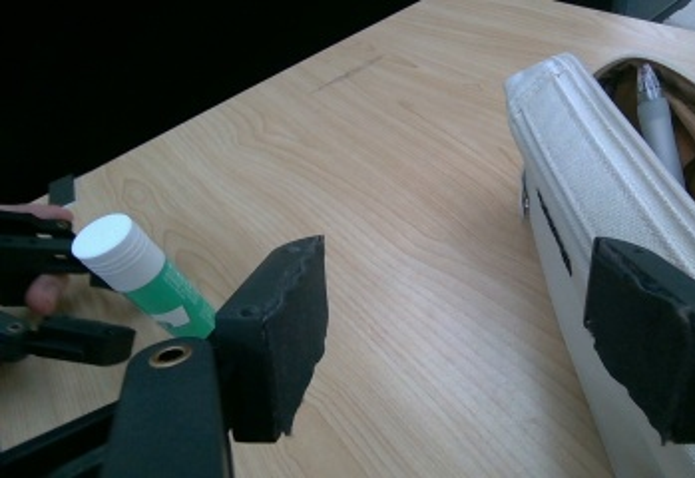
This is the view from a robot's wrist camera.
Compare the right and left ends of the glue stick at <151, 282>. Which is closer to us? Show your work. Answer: Ends: right <208, 333>; left <87, 225>
Axis, left to right (right, down, forward): [0.30, 0.65, 0.70]
Result: the left end
